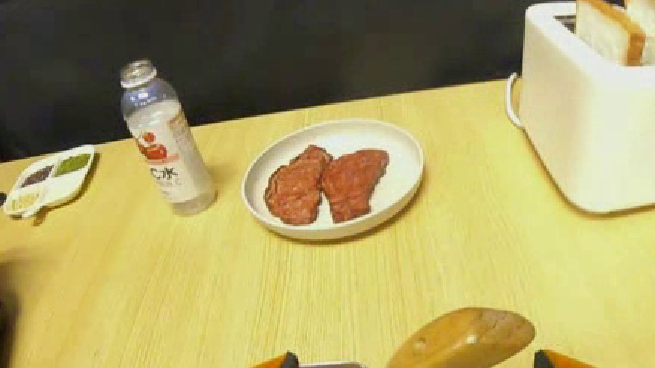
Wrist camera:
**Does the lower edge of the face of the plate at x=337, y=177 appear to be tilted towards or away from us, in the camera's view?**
towards us

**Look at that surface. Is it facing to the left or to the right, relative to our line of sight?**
to the left

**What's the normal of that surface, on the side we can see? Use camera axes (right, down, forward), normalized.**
(-0.19, -0.72, -0.66)

